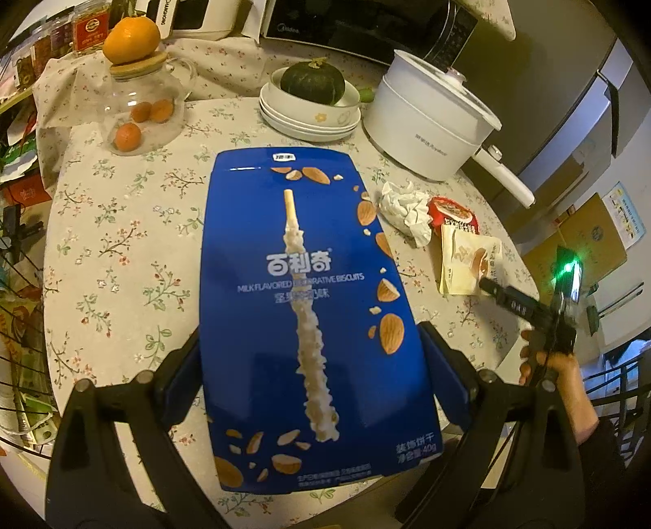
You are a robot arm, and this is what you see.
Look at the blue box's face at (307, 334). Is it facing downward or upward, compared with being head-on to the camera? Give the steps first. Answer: Normal (right, down, forward): [0.16, -0.48, -0.86]
Result: Up
